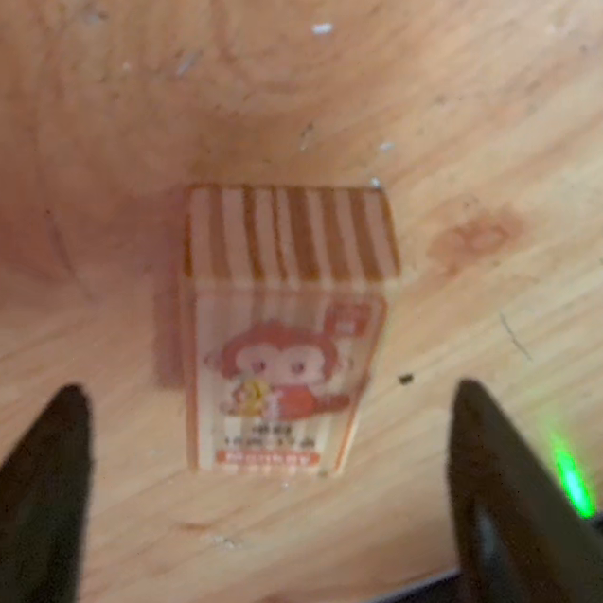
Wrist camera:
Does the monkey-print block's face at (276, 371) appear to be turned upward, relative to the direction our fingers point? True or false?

false

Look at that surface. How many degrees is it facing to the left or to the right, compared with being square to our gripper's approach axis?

1 degree left

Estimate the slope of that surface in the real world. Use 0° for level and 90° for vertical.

3 degrees

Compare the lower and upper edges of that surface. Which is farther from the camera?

lower

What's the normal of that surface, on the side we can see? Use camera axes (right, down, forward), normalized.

x=0.02, y=0.82, z=-0.57

